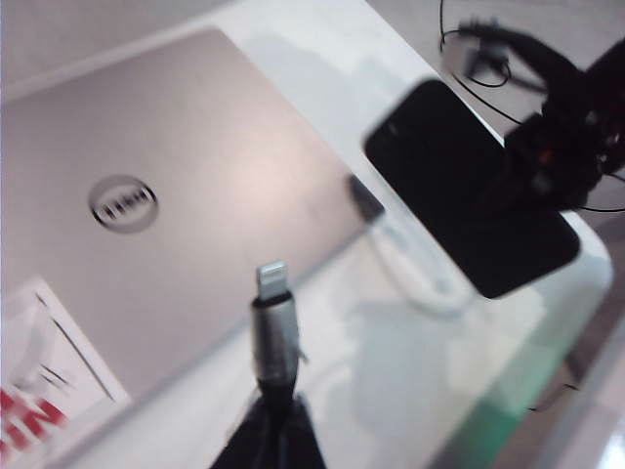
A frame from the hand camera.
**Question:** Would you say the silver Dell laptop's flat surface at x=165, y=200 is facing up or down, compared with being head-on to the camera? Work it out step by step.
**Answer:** Normal (right, down, forward): (0.30, -0.43, -0.85)
Result: Up.

